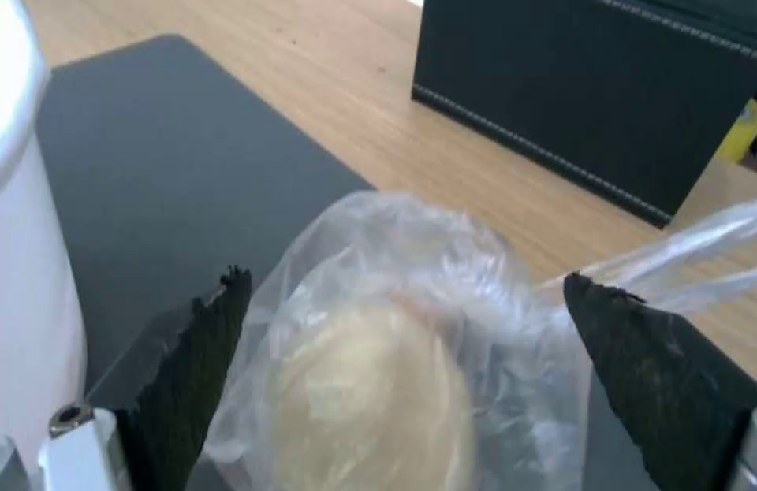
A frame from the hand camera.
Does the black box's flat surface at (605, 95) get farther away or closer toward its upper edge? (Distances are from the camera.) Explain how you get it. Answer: Normal (right, down, forward): (-0.53, 0.53, -0.66)
Result: Closer
